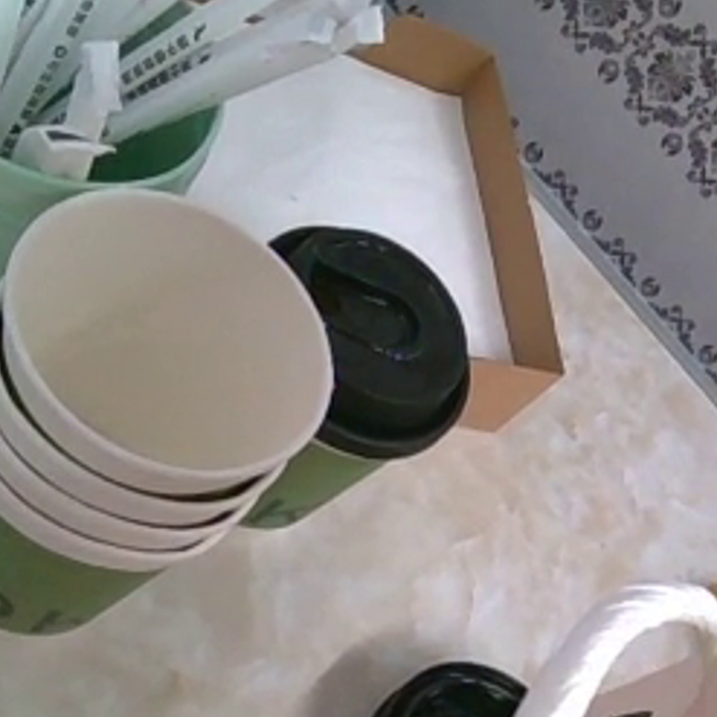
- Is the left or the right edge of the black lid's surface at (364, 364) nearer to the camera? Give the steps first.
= Normal (right, down, forward): [0.47, -0.51, -0.72]
Result: The left edge.
